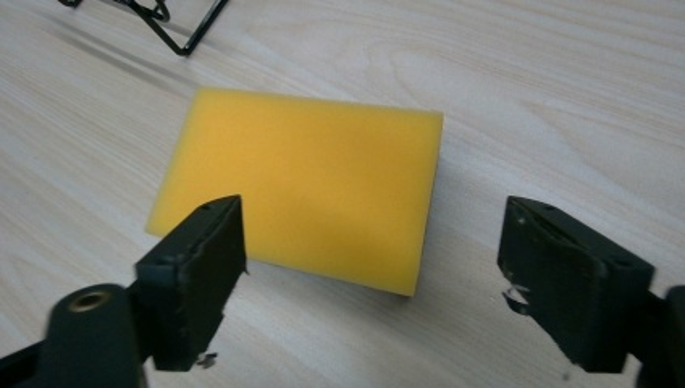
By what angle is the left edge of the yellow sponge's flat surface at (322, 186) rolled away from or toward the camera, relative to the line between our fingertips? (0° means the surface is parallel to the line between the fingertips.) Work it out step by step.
Normal (right, down, forward): x=-0.16, y=-0.26, z=-0.95
Line between the fingertips: x=1.00, y=0.01, z=0.01
Result: Away by 10°
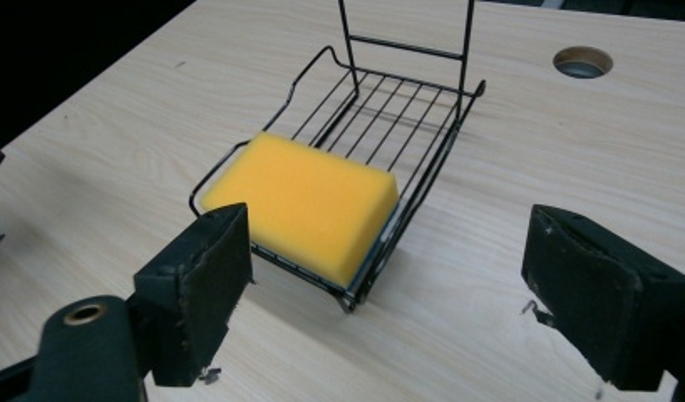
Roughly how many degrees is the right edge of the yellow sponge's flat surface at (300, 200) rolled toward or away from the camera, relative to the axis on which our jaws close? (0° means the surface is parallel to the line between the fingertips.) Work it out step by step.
Normal (right, down, forward): x=-0.21, y=-0.52, z=-0.83
Line between the fingertips: x=1.00, y=0.01, z=-0.03
Result: Toward by 11°
